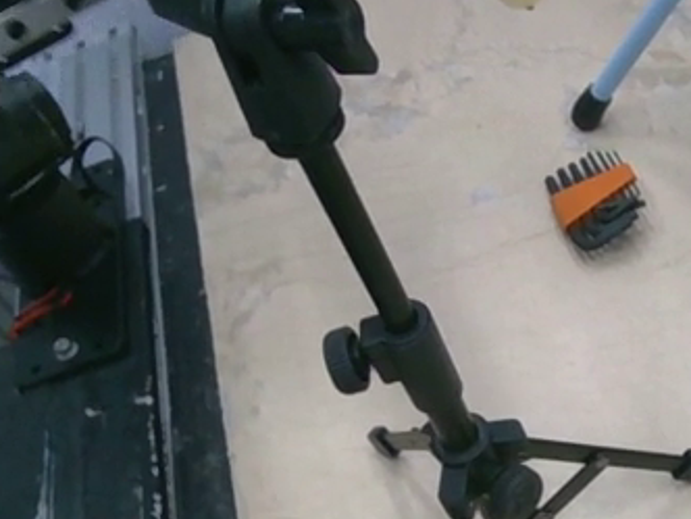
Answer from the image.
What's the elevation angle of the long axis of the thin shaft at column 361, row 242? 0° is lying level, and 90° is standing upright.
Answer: 87°
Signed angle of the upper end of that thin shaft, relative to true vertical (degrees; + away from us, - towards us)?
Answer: -3
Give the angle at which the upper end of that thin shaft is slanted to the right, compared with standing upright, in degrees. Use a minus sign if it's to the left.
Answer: -1
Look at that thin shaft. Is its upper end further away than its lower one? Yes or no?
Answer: no
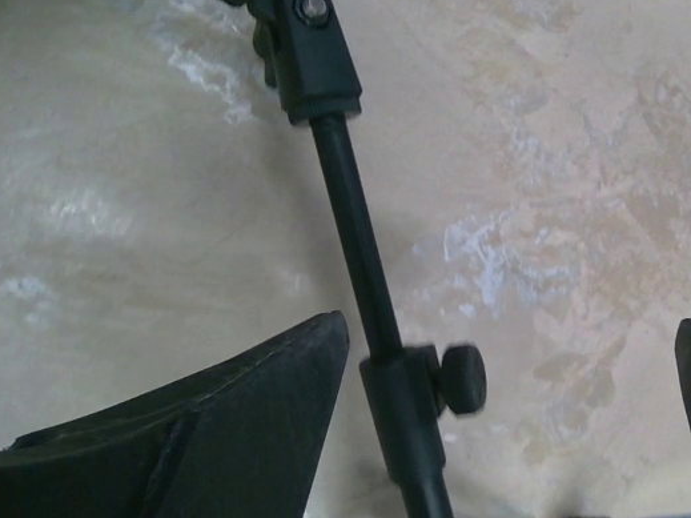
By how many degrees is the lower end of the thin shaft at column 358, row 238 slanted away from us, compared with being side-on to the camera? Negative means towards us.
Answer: 2
